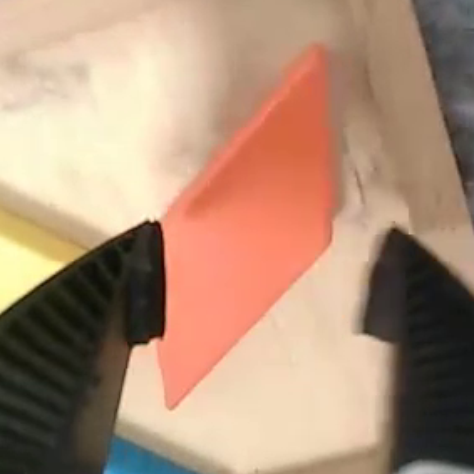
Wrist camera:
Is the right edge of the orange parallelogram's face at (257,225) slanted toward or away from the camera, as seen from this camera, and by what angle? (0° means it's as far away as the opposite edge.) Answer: 8 degrees away from the camera
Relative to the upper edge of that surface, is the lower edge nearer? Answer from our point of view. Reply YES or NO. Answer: NO
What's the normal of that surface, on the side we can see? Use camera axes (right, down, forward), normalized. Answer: x=0.10, y=0.37, z=-0.92
